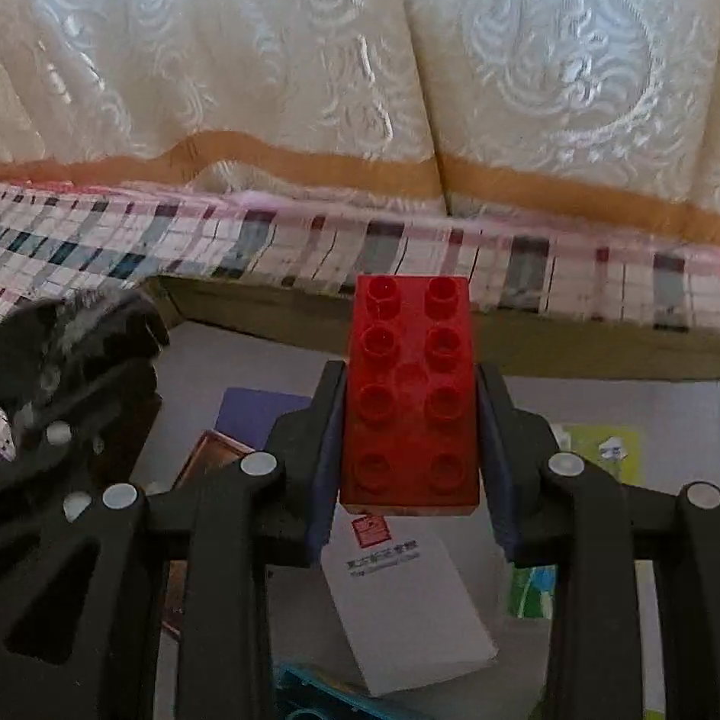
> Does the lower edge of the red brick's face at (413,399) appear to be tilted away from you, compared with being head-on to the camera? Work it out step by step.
Normal (right, down, forward): [-0.12, -0.42, -0.90]
Result: No
